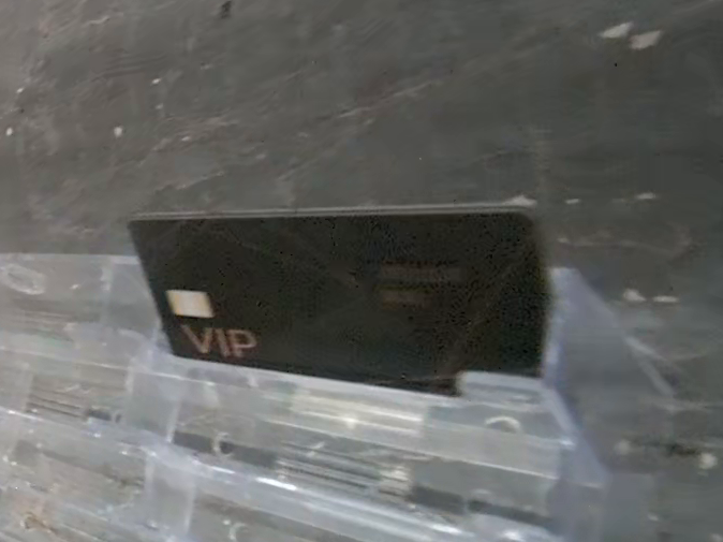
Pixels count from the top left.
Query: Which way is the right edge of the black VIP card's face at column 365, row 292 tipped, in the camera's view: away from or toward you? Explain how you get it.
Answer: Normal (right, down, forward): x=-0.36, y=0.49, z=-0.79
Result: toward
